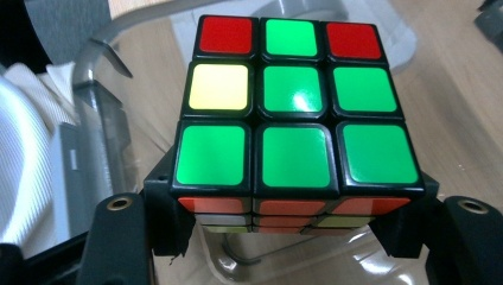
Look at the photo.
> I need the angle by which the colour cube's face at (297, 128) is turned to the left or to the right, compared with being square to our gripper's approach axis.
0°.
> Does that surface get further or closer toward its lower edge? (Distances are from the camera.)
Closer.
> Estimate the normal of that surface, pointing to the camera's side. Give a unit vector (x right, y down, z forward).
x=0.01, y=-0.36, z=-0.93
